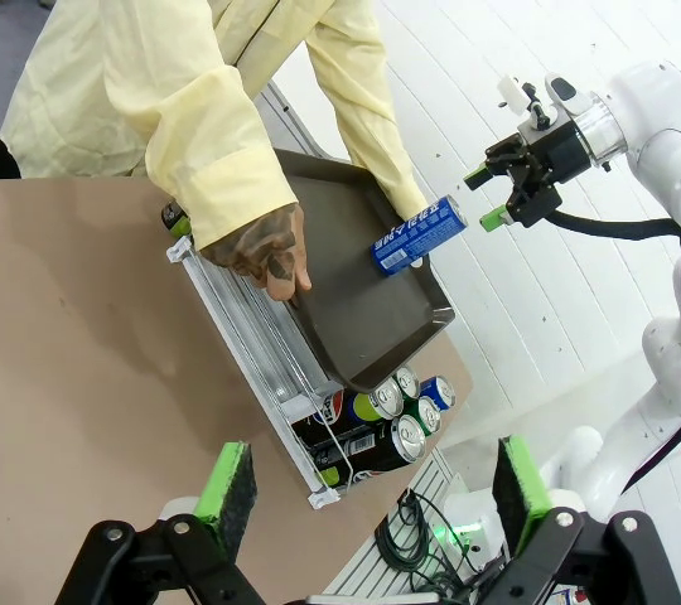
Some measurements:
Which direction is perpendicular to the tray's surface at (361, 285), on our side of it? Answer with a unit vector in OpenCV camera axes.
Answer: x=0.74, y=-0.43, z=-0.51
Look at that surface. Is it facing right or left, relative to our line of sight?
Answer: right
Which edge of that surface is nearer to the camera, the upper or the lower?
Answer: lower
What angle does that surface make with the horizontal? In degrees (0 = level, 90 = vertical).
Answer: 2°
